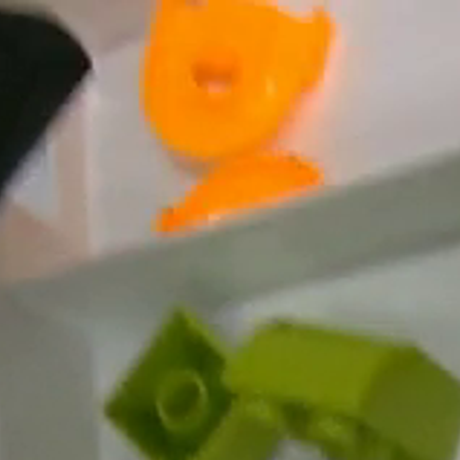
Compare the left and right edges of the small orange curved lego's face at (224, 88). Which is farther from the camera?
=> the left edge
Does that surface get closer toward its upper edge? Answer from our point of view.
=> nope
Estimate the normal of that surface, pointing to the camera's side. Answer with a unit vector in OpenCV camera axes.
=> [-0.51, -0.36, -0.78]
